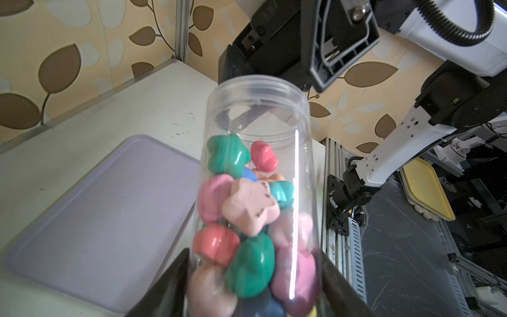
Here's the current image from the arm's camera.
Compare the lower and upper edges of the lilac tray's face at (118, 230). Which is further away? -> upper
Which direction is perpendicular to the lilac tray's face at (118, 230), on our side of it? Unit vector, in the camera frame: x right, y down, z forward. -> (0.35, -0.58, -0.73)
